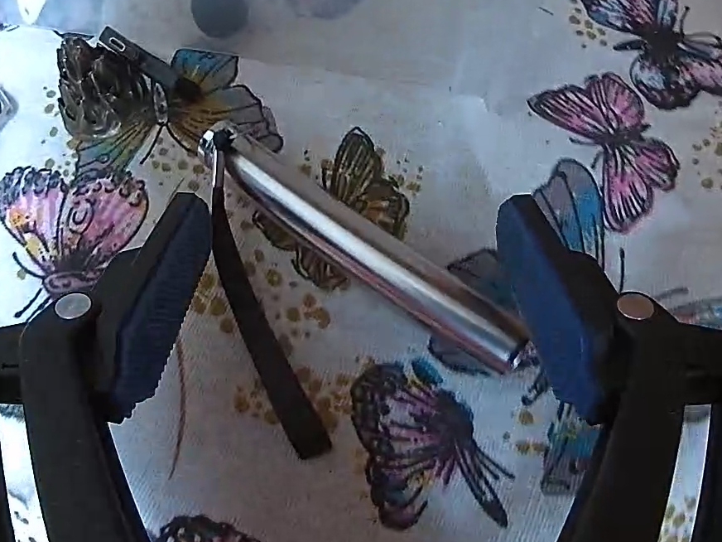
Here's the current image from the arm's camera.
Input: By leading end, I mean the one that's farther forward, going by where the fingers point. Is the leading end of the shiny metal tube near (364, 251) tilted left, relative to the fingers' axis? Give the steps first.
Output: Ends: left (207, 132); right (527, 357)
Axis, right to left (right, down, forward): (-0.79, -0.58, 0.21)
Fingers: (-0.02, -0.59, 0.81)
Result: yes
